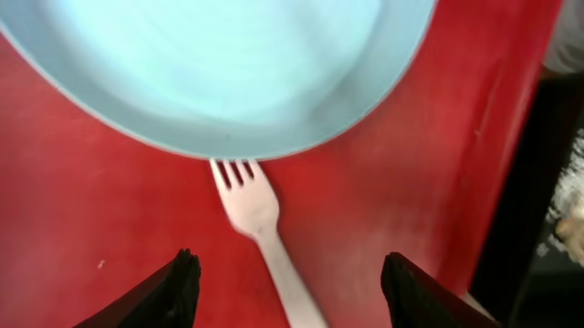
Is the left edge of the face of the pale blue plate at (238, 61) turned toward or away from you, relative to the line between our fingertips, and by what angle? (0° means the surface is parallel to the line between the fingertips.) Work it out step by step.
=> Normal (right, down, forward): [0.26, 0.18, -0.95]
Line between the fingertips: [1.00, 0.01, 0.00]
Result: 16 degrees toward me
